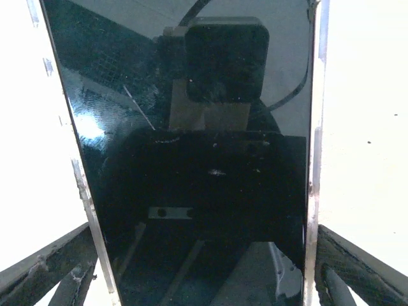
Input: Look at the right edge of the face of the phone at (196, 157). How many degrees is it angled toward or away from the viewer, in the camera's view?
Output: Toward the viewer by 1 degree.
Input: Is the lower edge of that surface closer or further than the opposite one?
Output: Further.
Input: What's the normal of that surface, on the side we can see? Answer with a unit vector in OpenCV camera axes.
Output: [0.01, 0.25, -0.97]
